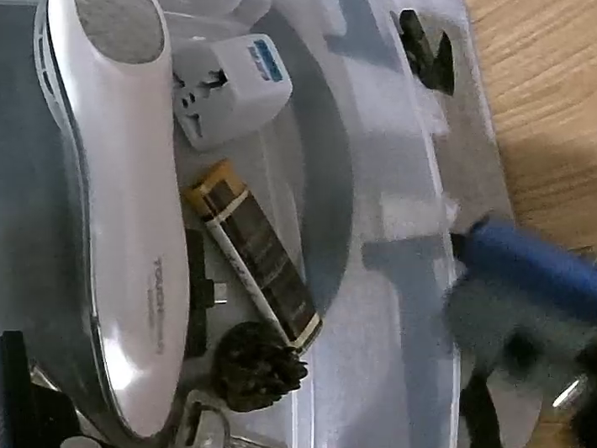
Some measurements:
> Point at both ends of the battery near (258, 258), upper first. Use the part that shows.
(202, 173) and (309, 346)
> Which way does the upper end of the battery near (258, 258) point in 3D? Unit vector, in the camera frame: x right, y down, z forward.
(-0.51, -0.80, -0.32)
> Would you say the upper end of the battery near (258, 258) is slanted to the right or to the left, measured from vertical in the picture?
to the left
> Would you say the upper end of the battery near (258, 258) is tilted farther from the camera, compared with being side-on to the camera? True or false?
false
